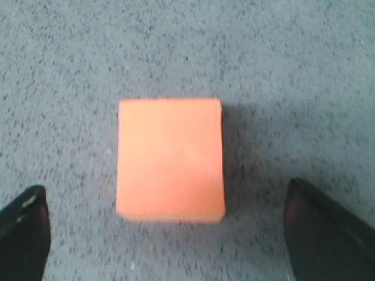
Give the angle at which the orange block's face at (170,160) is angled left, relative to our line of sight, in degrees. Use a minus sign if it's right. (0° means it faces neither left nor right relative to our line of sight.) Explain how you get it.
Normal (right, down, forward): (0.01, -0.27, -0.96)
Result: 2
